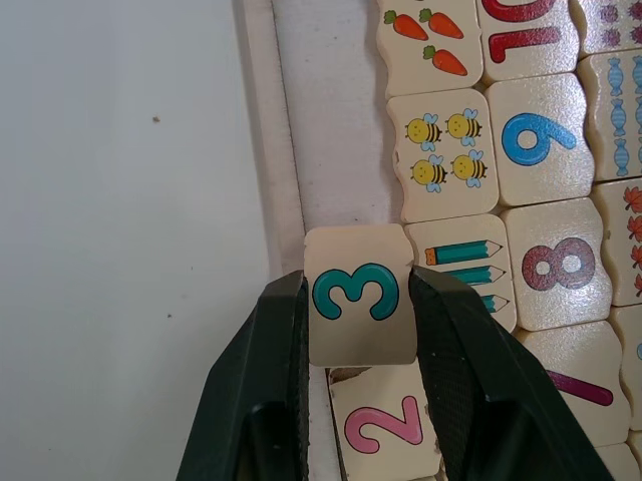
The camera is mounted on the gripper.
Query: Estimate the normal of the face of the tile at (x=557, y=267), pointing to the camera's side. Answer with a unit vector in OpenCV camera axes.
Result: x=0.03, y=0.01, z=-1.00
